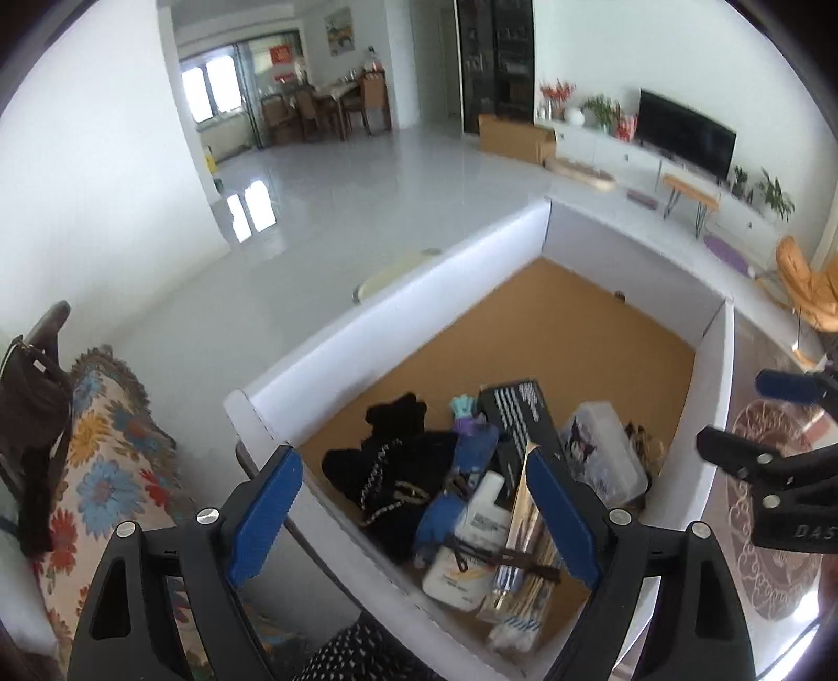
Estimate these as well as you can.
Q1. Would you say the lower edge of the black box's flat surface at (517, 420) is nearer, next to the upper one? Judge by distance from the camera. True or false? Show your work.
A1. Normal (right, down, forward): [0.05, -0.67, -0.74]
Result: True.

